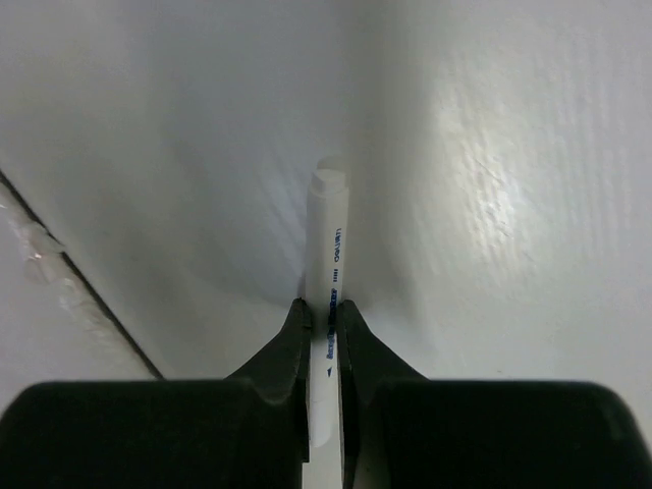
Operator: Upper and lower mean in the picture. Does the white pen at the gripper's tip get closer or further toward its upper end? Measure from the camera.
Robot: closer
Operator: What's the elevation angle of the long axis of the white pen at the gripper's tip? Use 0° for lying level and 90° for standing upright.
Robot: 0°
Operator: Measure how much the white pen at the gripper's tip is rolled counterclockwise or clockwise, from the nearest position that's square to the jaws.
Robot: clockwise by 2°
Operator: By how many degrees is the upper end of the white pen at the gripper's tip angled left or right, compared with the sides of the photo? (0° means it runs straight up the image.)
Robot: right by 1°
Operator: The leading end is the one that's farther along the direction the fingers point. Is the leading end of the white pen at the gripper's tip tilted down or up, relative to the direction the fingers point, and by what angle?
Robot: up by 69°
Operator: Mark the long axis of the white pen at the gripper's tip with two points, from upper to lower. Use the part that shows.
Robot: column 327, row 169 and column 321, row 446
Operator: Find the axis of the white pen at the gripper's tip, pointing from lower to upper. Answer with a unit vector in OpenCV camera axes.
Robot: x=0.02, y=-0.89, z=-0.46
